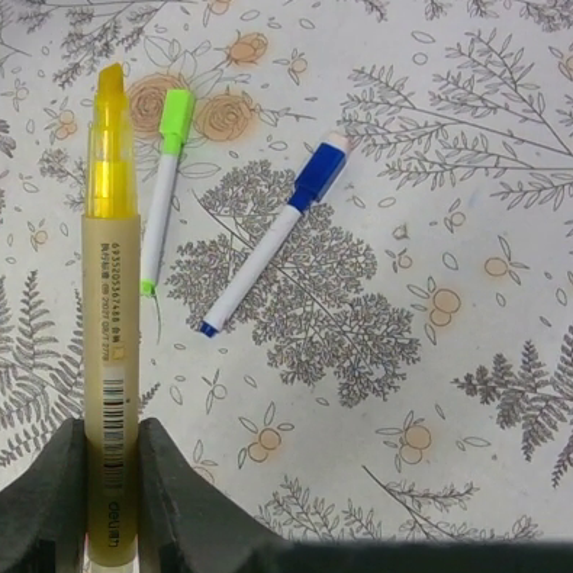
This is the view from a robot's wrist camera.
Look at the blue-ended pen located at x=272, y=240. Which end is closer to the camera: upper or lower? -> the lower end
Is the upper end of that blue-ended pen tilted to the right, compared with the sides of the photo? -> yes
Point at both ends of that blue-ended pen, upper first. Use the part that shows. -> x=346, y=136 and x=205, y=334
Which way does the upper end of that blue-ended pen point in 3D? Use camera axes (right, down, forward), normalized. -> (0.56, -0.81, 0.16)
